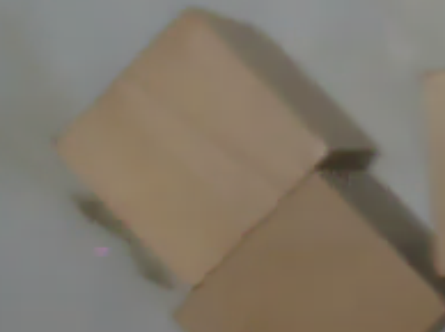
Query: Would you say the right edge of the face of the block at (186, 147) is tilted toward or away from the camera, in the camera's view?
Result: Toward the camera.
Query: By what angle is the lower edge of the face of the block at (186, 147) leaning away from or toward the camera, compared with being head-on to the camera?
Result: Away from the camera by 1 deg.
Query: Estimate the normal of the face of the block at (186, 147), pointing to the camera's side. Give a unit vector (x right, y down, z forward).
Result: (-0.38, 0.04, -0.92)
